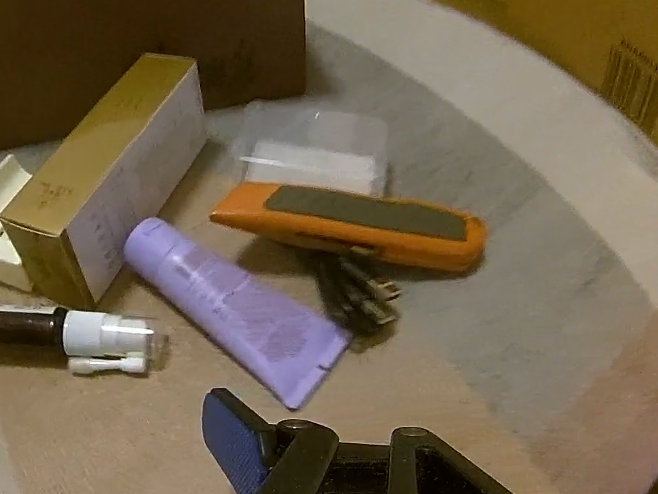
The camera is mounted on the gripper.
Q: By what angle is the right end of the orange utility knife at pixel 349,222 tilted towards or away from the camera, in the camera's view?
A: Away by 15 deg.
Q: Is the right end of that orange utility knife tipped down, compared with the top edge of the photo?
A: Yes.
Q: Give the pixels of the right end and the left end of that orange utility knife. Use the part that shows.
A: 484,248 and 212,201
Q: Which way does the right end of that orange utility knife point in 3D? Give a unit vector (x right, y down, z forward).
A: [0.97, 0.15, 0.22]
